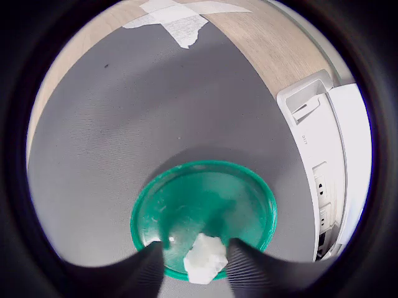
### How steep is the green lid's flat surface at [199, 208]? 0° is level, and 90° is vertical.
2 deg.

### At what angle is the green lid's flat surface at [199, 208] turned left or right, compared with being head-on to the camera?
7 deg right.

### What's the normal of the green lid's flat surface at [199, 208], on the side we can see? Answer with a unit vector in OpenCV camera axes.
(0.11, 0.06, -0.99)

